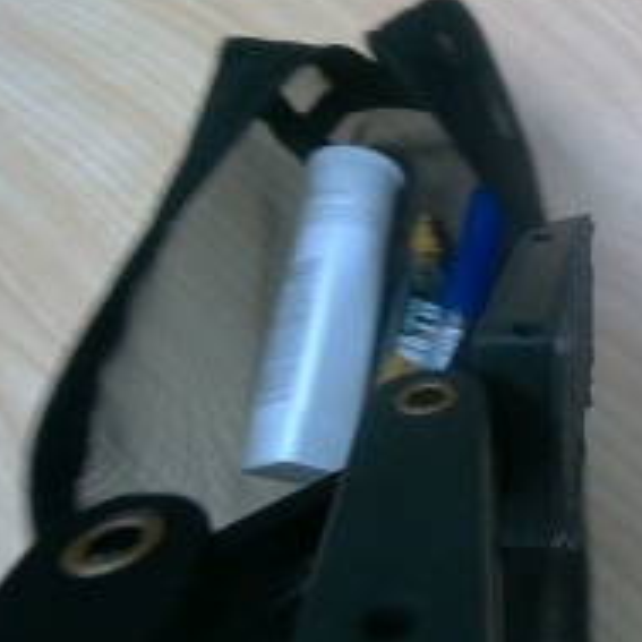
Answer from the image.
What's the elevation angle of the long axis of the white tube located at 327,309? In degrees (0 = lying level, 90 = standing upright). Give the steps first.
Ends: lower 290,480; upper 363,148
Axis, upper to lower (right, down, forward): x=-0.18, y=0.94, z=-0.28
Up: x=-0.40, y=-0.32, z=-0.86
Result: 1 degree
